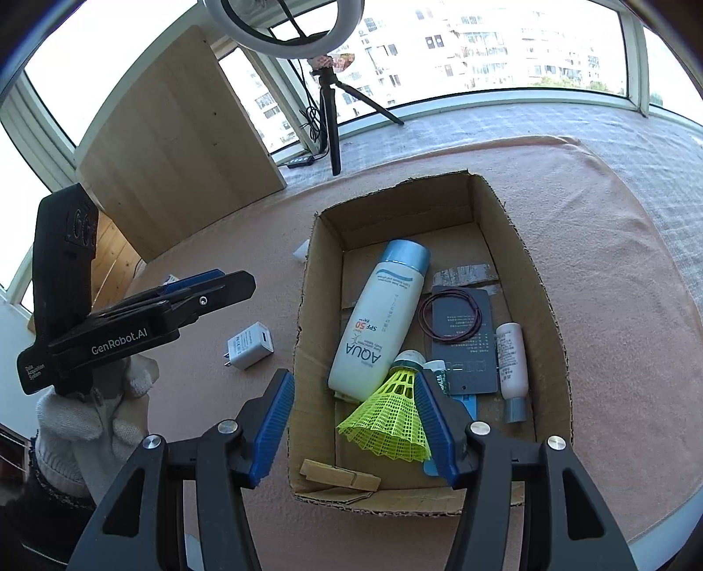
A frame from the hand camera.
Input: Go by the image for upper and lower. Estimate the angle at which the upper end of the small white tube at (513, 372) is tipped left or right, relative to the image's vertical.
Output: left by 6°
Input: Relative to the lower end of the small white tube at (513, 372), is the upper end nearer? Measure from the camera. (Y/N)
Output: N
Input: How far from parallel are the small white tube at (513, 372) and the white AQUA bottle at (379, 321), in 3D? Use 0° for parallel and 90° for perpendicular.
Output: 21°
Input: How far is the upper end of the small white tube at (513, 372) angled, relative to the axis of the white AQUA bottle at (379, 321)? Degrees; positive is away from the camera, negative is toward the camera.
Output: -4
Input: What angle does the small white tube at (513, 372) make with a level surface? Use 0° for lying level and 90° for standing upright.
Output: 2°
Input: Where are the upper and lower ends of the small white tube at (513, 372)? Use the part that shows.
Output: (506, 323) and (516, 422)
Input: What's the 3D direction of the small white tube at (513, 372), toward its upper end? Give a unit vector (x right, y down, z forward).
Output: (0.07, -0.84, 0.53)
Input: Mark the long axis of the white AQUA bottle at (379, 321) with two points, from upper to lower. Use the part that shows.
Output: (411, 241) and (345, 401)
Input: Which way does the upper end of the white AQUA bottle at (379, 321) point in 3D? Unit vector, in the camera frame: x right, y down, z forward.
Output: (0.40, -0.83, 0.39)
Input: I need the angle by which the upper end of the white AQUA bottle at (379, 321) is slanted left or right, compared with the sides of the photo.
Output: right by 22°
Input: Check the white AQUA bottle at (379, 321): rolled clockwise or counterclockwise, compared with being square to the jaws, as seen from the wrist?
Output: clockwise
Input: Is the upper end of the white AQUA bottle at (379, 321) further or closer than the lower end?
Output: further
